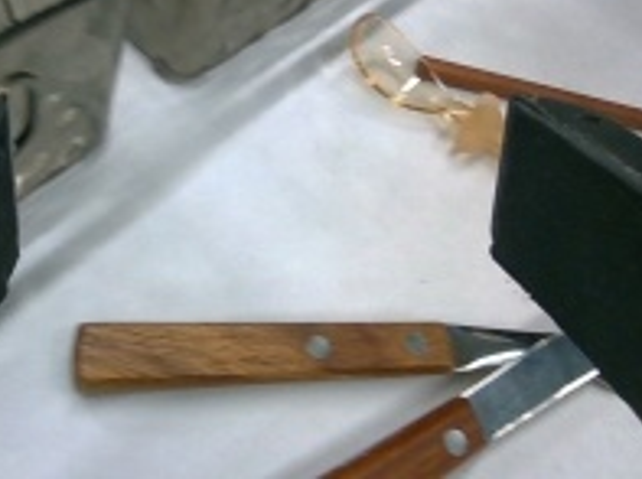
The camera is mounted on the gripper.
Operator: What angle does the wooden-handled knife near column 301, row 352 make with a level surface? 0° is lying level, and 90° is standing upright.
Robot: 1 deg.
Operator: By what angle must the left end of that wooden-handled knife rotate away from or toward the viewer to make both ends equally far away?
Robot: Turn it 20 deg away from the viewer.
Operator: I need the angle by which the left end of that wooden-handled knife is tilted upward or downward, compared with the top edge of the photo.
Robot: 1 deg down.
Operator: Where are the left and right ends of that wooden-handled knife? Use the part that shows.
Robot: column 76, row 355 and column 545, row 348
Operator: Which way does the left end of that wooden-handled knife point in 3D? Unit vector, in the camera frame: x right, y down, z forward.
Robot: (-0.94, 0.00, -0.34)
